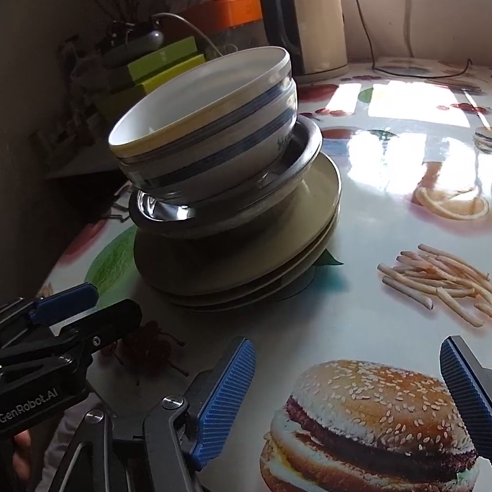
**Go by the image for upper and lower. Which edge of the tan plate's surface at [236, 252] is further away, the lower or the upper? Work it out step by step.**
Normal (right, down, forward): [-0.35, -0.69, -0.63]
Result: the upper edge

